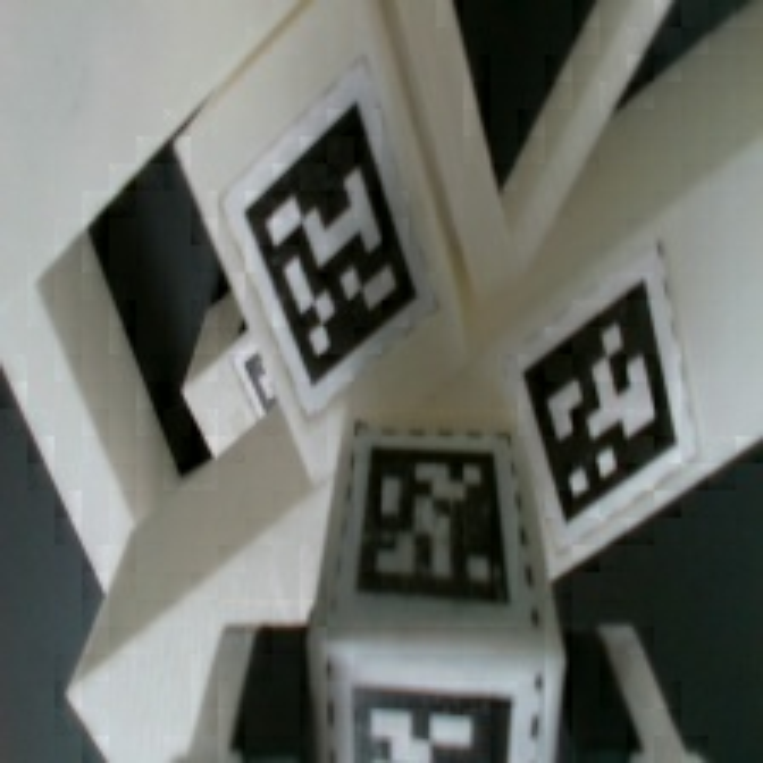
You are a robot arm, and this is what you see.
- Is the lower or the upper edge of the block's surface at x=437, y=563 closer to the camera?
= Lower.
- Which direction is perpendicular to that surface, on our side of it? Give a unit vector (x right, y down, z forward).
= x=0.01, y=-0.83, z=-0.55
